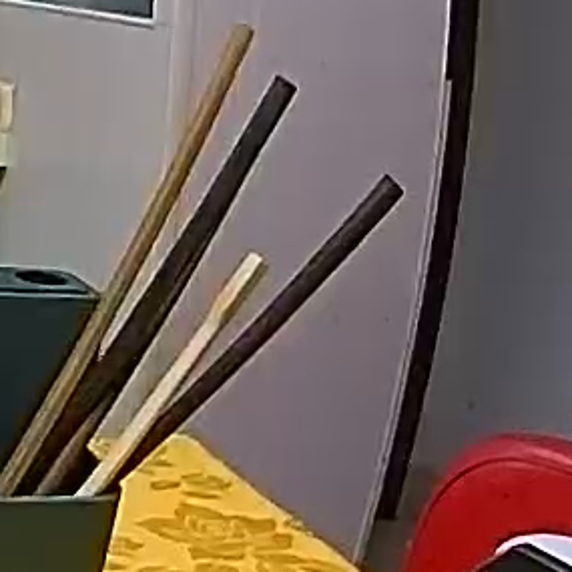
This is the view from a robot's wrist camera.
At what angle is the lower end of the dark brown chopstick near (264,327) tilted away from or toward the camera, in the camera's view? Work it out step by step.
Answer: Ends: lower (123,465); upper (397,183)
Axis, upper to lower (right, down, forward): x=-0.72, y=0.69, z=0.08
Result: 6° away
